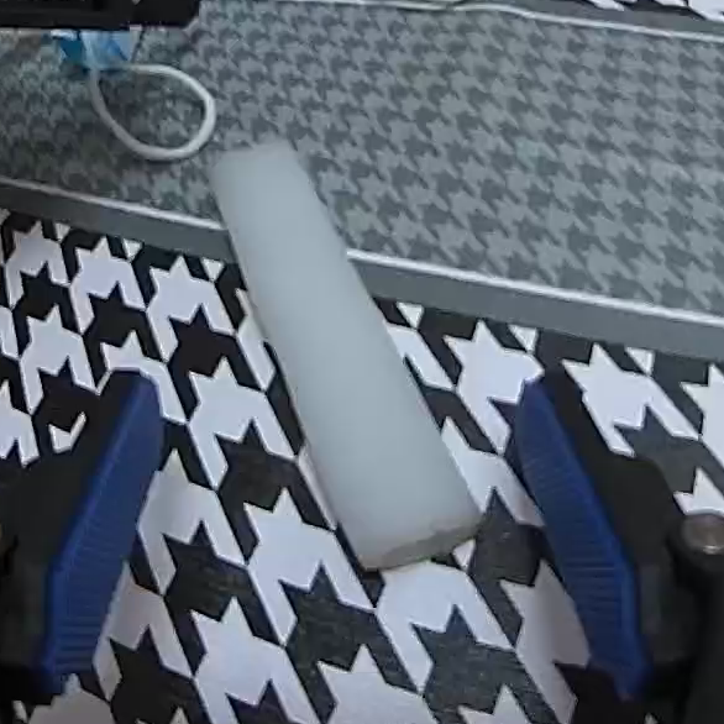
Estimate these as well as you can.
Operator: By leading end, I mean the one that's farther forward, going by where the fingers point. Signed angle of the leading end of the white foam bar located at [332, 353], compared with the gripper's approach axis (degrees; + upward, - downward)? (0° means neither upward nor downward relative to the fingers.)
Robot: 26
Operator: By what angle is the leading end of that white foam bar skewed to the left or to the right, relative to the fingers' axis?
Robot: to the left by 21°
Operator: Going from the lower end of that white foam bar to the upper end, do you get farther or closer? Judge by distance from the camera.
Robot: farther
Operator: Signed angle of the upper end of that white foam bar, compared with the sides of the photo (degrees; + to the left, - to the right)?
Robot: 23
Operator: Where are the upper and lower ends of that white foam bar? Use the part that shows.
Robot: [245, 145] and [423, 559]
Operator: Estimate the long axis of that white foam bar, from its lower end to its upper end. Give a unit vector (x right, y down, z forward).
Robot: (-0.35, -0.76, 0.55)
